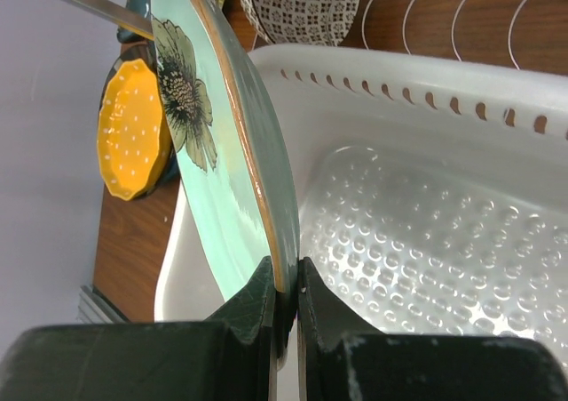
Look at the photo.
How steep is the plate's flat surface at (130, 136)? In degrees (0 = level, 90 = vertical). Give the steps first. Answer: Normal (right, down, forward): [-0.65, -0.03, -0.76]
Up: [-0.63, -0.01, -0.78]
Result: 2 degrees
